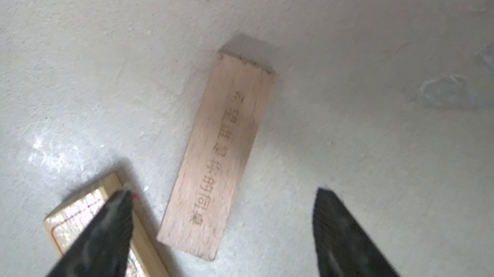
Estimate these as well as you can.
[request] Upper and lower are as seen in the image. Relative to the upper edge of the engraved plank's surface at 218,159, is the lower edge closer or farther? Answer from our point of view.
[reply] Farther.
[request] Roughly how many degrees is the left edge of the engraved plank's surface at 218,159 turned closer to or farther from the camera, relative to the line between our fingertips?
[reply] 5° farther.
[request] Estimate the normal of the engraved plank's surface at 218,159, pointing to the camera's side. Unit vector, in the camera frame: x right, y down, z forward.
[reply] [-0.01, 0.31, -0.95]
